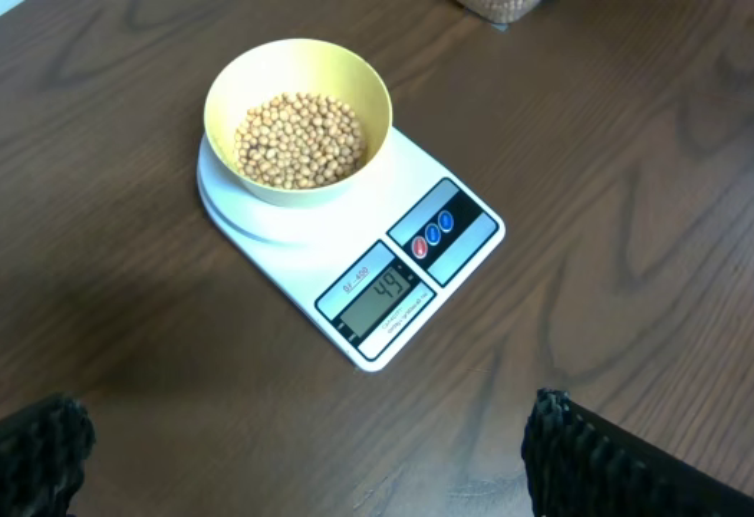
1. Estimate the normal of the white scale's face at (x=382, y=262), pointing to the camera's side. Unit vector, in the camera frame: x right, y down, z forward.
[0.20, -0.31, -0.93]
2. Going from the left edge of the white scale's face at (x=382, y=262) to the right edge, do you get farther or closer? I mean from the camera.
farther
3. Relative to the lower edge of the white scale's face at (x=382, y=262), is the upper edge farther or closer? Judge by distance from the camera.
farther
